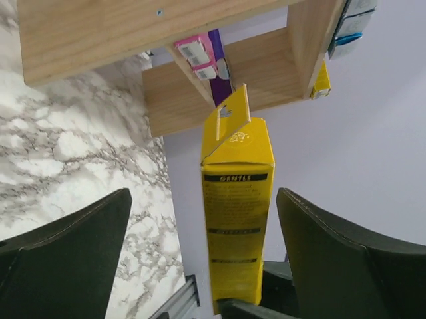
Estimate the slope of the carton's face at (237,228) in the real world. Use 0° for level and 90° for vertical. 90 degrees
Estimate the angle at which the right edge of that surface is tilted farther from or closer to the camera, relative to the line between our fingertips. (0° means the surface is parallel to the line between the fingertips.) 1 degree closer to the camera
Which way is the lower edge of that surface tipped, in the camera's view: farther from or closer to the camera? farther from the camera
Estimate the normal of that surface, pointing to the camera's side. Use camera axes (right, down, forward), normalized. (-0.02, 0.61, -0.79)
